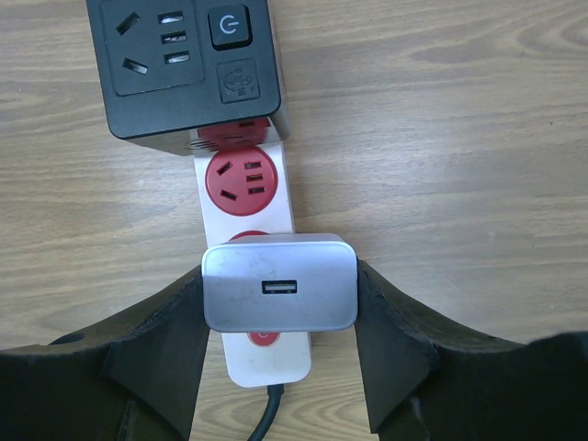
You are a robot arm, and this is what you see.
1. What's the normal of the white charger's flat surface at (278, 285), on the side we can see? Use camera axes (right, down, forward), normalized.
[-0.08, 0.00, -1.00]
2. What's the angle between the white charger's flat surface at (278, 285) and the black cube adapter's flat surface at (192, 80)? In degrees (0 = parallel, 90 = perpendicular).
7°
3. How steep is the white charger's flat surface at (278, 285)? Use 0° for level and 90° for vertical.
5°
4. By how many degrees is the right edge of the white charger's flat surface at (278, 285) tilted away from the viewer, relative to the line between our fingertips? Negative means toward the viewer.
-4
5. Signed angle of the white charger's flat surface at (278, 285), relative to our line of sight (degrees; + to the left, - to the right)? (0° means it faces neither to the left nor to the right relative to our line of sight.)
7
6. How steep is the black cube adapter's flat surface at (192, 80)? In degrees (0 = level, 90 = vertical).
3°
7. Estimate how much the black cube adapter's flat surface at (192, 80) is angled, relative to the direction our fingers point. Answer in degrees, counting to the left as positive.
0
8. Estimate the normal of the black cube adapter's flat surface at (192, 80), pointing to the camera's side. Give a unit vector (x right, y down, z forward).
[-0.01, 0.09, -1.00]
